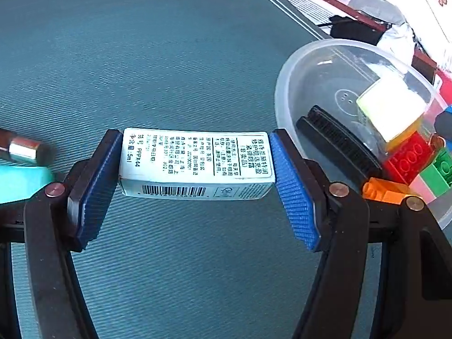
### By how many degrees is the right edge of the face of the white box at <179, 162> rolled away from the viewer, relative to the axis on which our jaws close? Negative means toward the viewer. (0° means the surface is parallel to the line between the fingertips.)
2

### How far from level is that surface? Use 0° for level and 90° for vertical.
4°

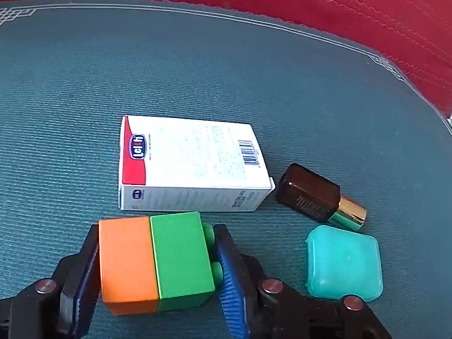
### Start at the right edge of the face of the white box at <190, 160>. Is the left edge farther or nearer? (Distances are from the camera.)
Nearer

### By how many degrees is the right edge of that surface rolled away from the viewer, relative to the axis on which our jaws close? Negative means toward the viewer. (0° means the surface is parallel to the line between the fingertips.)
5

